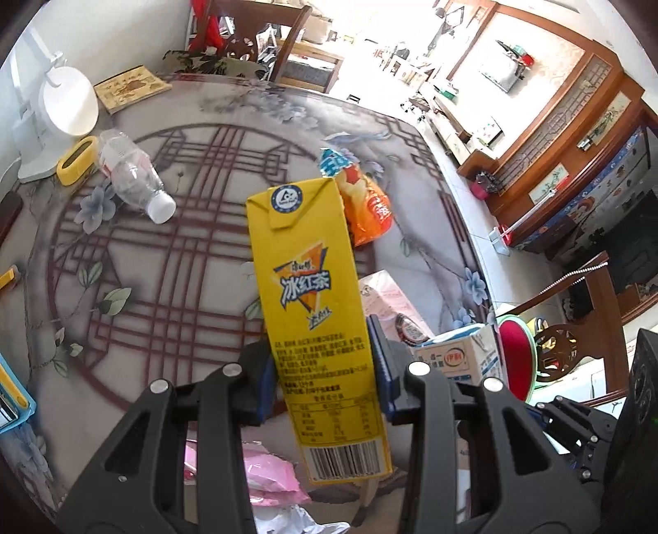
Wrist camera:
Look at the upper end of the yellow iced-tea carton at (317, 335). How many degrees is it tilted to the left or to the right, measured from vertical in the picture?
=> 12° left
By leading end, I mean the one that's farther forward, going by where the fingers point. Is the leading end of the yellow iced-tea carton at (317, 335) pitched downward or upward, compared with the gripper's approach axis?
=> up
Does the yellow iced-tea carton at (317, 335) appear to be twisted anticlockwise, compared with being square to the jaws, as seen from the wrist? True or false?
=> true
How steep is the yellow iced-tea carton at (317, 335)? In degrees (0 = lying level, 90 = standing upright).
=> 19°
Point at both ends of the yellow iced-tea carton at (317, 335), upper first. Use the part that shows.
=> (289, 183) and (351, 482)
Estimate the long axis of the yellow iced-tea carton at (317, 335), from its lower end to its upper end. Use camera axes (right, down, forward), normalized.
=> (-0.19, -0.98, 0.07)
